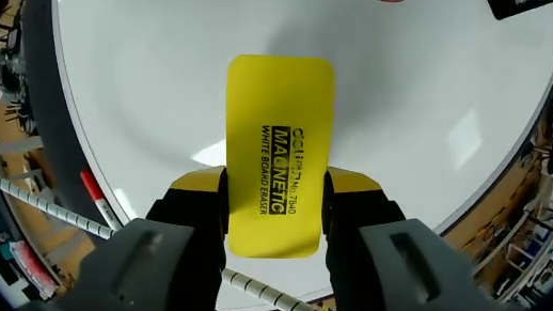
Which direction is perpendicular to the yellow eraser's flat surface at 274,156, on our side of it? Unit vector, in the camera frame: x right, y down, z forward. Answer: (0.01, 0.28, -0.96)
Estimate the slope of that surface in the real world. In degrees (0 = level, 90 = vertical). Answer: 3 deg.
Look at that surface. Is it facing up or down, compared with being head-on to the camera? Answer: Down.
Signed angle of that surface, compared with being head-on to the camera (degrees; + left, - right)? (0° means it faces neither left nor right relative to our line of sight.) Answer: 0
